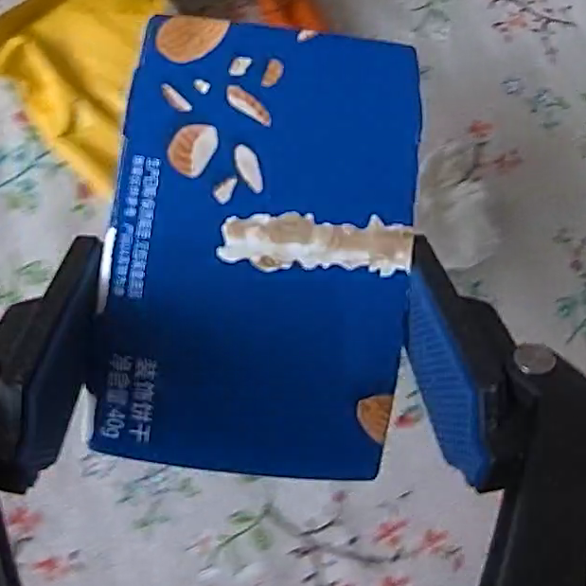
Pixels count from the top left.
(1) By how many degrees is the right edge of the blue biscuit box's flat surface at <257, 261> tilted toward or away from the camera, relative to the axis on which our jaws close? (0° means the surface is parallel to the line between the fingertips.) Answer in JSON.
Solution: {"direction": "away", "degrees": 1}
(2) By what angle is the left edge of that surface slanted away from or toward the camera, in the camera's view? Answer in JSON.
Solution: {"direction": "toward", "degrees": 3}
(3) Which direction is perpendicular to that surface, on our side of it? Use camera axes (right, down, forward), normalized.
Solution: (0.12, 0.00, -0.99)
